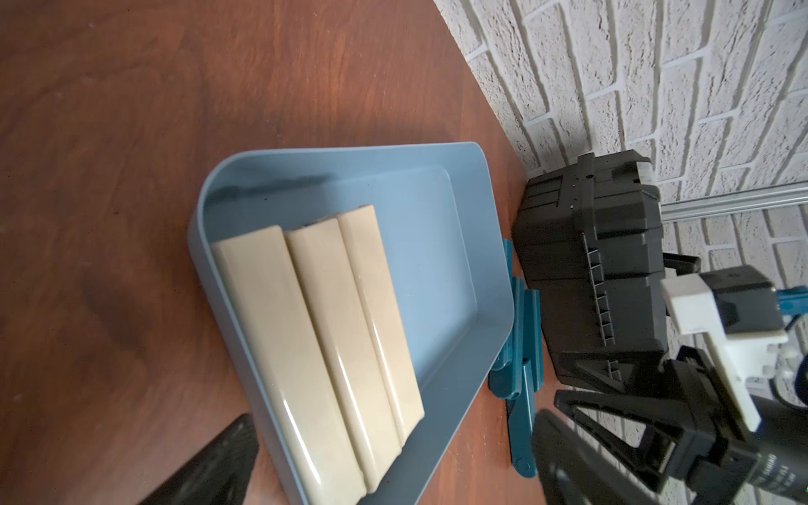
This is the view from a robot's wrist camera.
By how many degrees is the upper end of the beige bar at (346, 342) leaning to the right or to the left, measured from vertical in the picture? left by 18°
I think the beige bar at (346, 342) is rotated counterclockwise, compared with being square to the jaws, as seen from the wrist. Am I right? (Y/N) Y
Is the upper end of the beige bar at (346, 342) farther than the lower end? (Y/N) N
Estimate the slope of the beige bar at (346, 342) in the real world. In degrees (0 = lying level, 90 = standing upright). 2°
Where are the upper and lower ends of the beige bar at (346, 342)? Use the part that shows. (309, 224) and (390, 481)
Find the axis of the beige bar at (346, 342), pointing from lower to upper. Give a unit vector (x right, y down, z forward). [-0.25, -0.94, -0.22]
